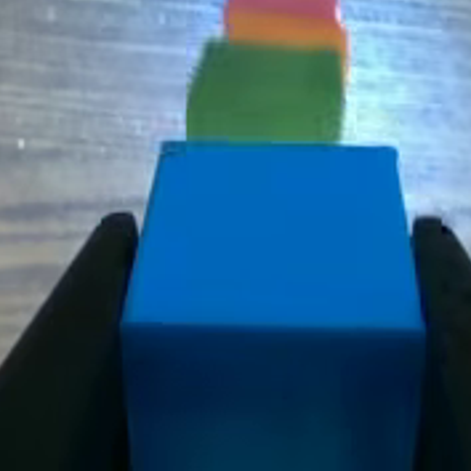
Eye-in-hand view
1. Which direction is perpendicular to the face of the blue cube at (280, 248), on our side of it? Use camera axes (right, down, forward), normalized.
[0.00, -0.70, -0.72]
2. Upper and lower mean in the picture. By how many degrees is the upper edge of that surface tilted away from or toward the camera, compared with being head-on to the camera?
43° away
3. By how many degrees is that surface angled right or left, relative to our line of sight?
3° right
